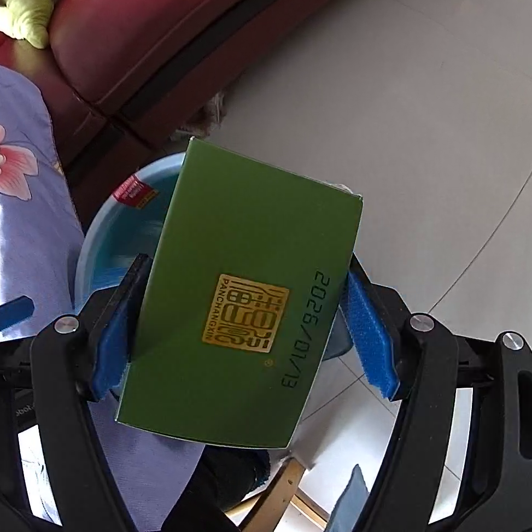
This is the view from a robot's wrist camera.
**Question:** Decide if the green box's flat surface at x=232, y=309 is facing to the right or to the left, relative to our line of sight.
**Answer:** right

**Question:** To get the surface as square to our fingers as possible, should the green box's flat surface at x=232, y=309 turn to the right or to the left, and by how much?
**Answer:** turn it left by 12°

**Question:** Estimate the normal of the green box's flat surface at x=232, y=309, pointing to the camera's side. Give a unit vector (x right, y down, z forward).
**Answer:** x=0.25, y=0.04, z=-0.97

